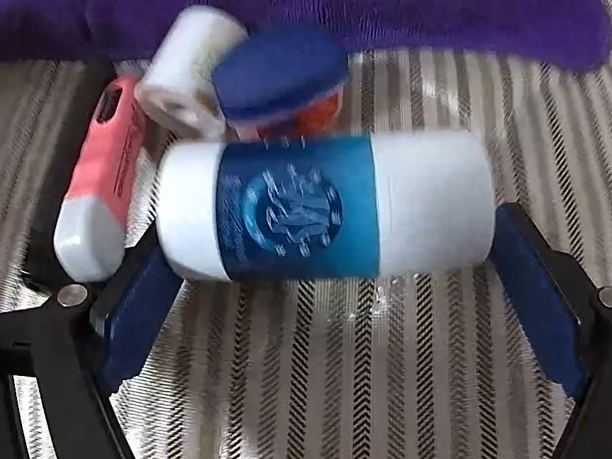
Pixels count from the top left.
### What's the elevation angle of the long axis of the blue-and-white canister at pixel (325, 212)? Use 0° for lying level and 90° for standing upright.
0 degrees.

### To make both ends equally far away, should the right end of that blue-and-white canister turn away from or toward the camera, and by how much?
Turn it 2 degrees away from the camera.

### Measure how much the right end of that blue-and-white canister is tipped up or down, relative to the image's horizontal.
2 degrees up.

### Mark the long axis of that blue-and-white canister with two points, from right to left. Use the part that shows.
(495, 199) and (155, 212)

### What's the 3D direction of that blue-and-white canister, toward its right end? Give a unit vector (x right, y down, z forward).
(1.00, -0.03, -0.08)

